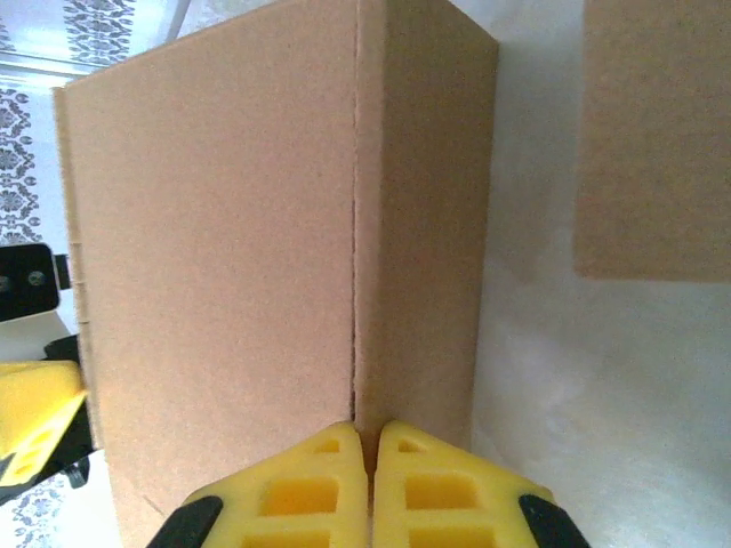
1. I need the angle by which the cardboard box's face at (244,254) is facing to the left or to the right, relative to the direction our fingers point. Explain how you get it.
Normal (right, down, forward): x=-0.64, y=0.15, z=-0.76
Fingers: x=0.00, y=-0.43, z=0.91
Result: 41 degrees left
